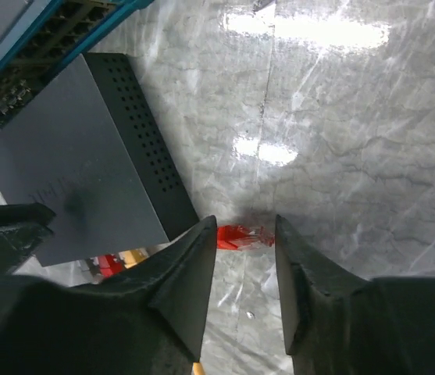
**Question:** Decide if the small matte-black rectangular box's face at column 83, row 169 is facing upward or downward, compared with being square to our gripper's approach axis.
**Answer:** up

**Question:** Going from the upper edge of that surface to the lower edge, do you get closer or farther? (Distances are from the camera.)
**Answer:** farther

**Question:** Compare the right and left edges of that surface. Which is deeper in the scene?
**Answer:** left

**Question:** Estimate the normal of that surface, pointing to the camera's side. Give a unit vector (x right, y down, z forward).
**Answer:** [-0.56, 0.34, -0.76]

